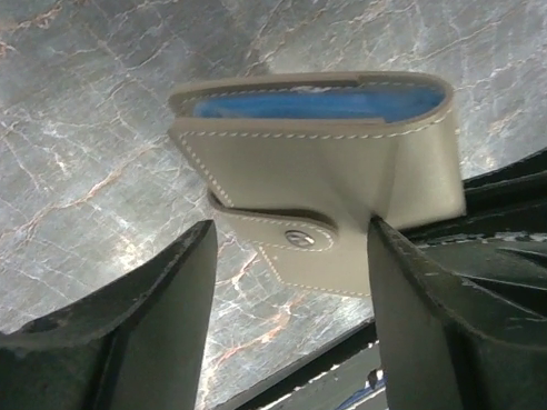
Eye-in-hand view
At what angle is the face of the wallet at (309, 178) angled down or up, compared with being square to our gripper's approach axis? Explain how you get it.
Normal (right, down, forward): (-0.27, 0.81, -0.52)
Fingers: (0.03, -0.81, 0.58)
Result: down by 2°
